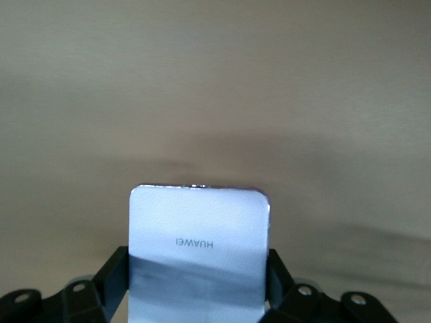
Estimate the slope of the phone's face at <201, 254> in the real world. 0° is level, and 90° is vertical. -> 15°
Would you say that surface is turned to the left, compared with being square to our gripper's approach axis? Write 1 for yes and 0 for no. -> 1
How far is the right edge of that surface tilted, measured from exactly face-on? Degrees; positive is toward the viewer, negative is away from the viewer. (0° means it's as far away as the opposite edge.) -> 12
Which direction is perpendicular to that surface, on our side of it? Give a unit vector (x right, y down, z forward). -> [-0.14, -0.02, -0.99]
